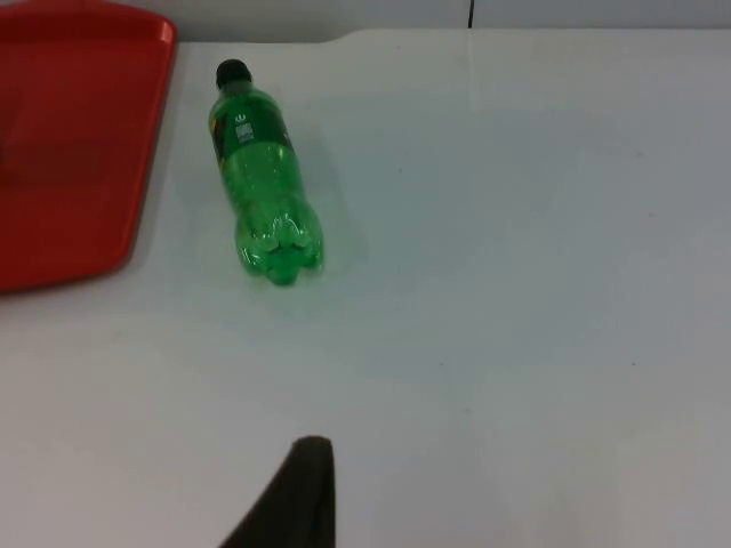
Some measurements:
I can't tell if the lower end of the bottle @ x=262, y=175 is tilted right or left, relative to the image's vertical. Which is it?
Right

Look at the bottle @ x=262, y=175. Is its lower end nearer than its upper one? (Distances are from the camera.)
Yes

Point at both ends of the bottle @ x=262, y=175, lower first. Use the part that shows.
x=294, y=282 and x=227, y=60

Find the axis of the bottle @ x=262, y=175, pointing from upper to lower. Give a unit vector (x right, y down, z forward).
x=0.29, y=0.81, z=-0.51

